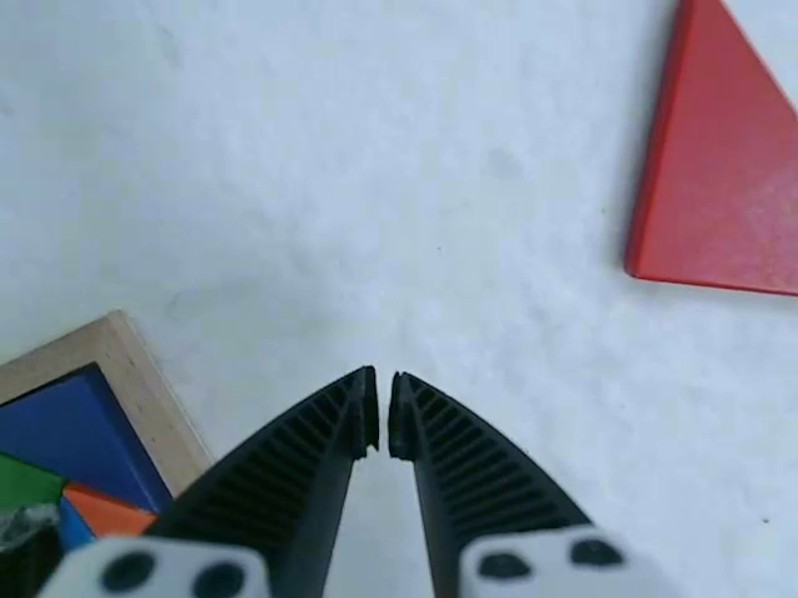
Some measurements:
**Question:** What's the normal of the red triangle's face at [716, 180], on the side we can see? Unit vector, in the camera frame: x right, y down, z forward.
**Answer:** x=-0.13, y=0.26, z=-0.96

